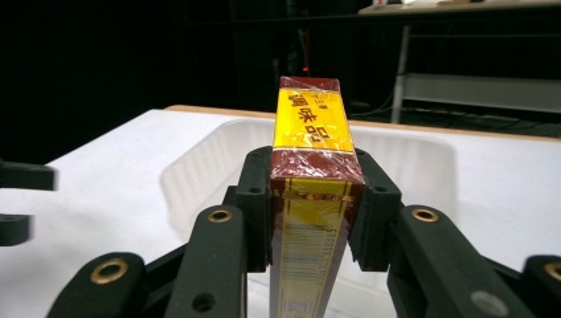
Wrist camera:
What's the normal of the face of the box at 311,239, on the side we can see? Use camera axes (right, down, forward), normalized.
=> [-0.03, 0.59, -0.81]
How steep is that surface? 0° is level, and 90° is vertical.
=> 86°.
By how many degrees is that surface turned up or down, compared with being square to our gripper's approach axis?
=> 18° down.
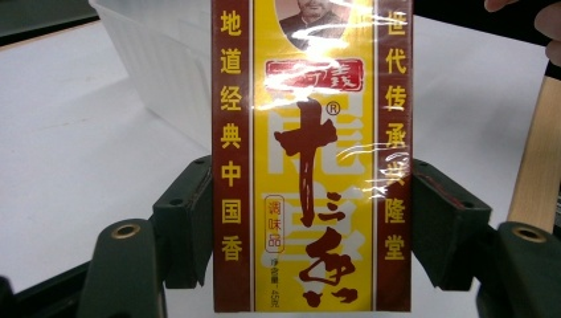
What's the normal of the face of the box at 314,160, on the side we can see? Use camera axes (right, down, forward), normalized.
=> [-0.03, 0.02, -1.00]
